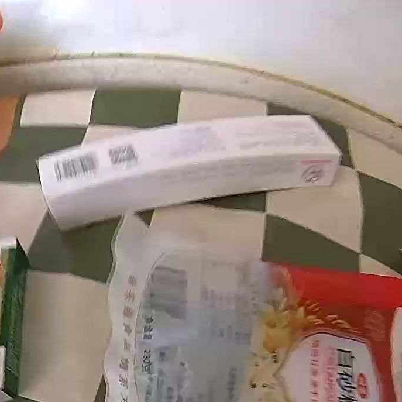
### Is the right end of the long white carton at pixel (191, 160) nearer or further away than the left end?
Further away

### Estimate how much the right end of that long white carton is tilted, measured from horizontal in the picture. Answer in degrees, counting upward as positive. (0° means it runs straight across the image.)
9

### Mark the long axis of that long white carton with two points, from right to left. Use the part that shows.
(339, 148) and (45, 197)

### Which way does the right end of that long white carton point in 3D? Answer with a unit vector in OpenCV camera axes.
x=0.93, y=-0.22, z=0.28

